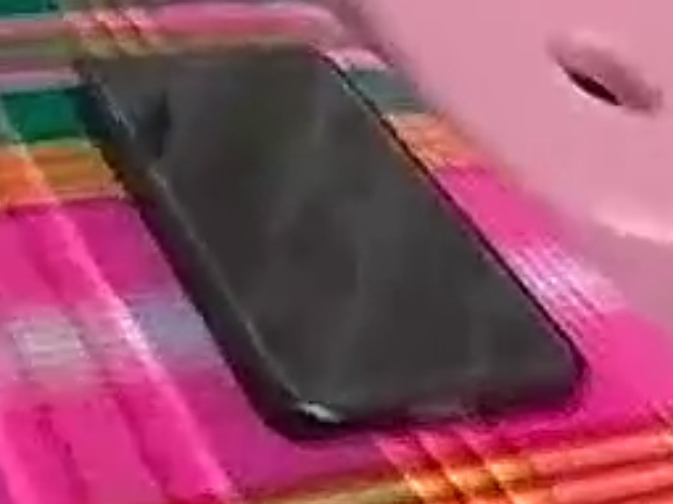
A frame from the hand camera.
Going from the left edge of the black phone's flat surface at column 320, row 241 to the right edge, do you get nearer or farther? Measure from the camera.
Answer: farther
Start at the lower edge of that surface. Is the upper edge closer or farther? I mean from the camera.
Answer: farther
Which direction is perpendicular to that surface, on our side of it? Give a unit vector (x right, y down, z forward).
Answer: (0.16, -0.84, -0.53)
